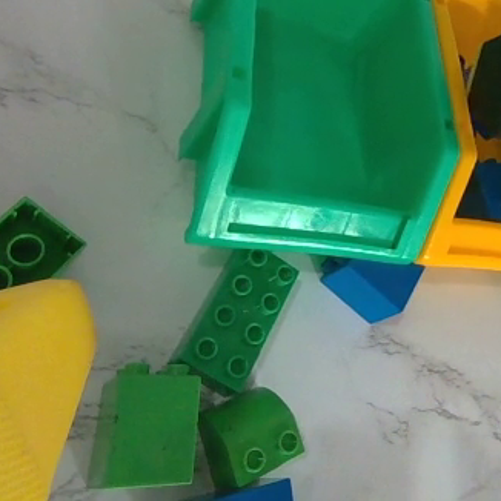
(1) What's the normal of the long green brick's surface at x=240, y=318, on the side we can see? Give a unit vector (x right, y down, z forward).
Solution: x=0.42, y=-0.23, z=-0.88
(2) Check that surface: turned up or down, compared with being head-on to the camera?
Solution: up
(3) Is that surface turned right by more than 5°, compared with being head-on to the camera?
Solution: yes
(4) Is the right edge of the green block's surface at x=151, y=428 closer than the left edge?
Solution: no
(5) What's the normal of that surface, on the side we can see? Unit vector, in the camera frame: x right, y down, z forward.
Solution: x=0.37, y=-0.27, z=-0.89
